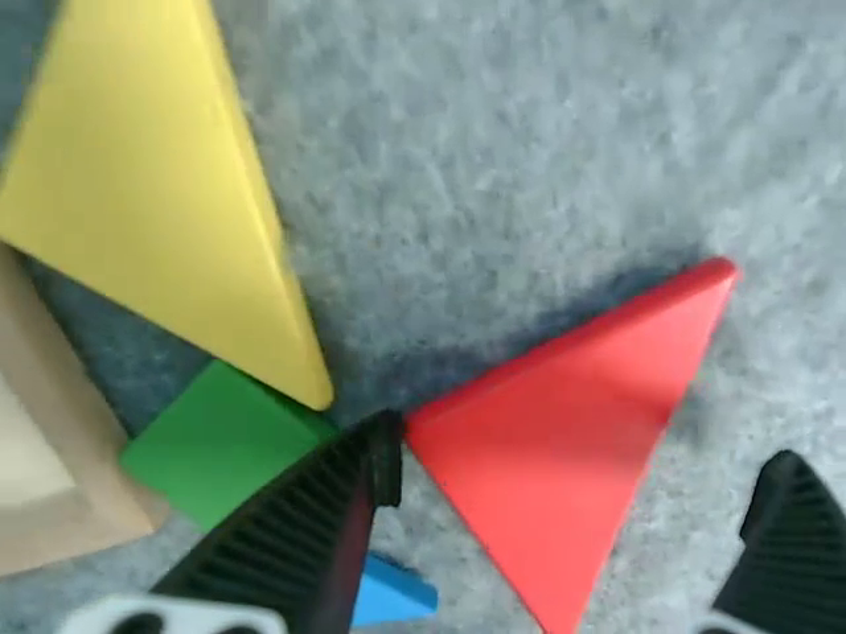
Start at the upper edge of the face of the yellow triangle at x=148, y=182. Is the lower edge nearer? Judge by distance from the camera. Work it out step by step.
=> Normal (right, down, forward): (-0.06, 0.36, -0.93)
Result: no
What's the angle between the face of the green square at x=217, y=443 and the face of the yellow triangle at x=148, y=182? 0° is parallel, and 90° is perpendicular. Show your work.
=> Normal (right, down, forward): (-0.07, 0.34, -0.94)
Other normal: (-0.06, 0.36, -0.93)
Result: 1 deg
